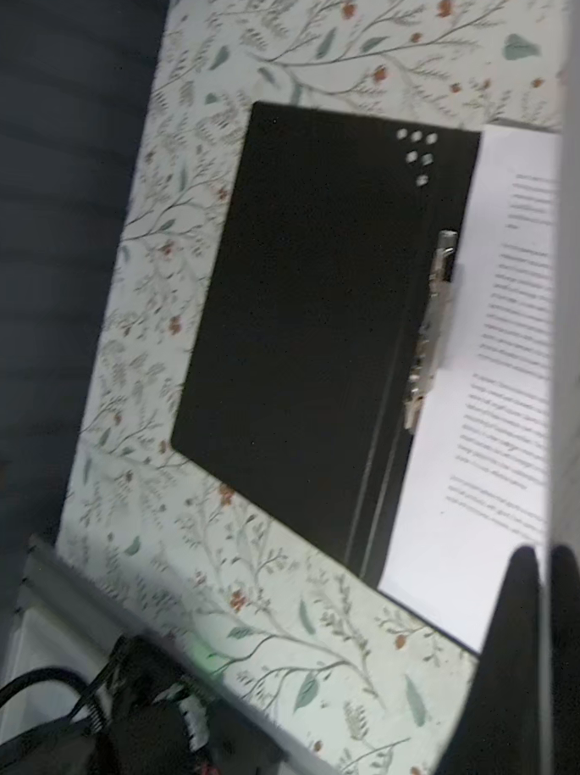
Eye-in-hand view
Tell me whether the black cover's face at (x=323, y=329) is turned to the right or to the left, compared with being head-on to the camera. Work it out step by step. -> Normal (right, down, forward): x=-0.77, y=0.01, z=-0.63
Result: left
